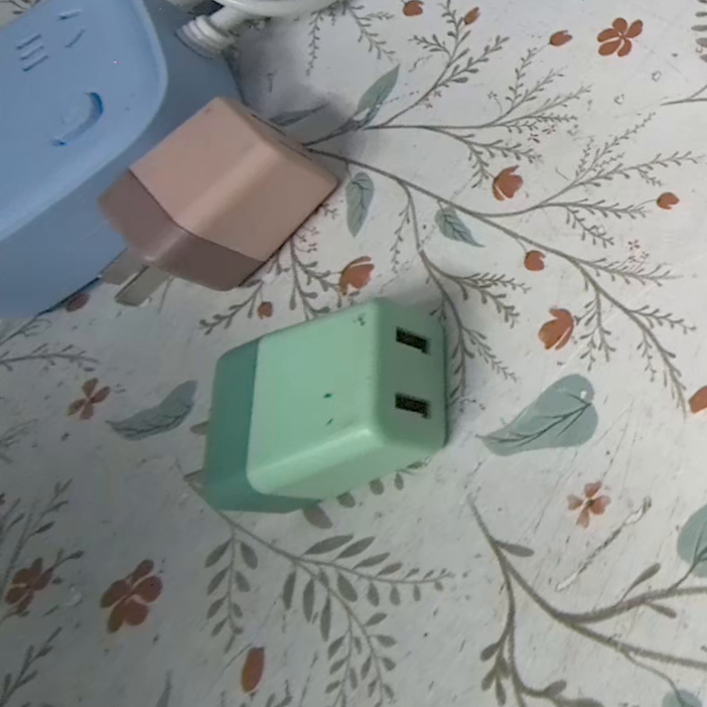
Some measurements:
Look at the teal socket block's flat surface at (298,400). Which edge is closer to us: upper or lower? Lower
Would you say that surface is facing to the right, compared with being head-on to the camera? No
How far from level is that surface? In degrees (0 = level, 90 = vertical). 2°
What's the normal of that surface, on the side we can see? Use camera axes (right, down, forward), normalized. [-0.67, -0.30, -0.68]
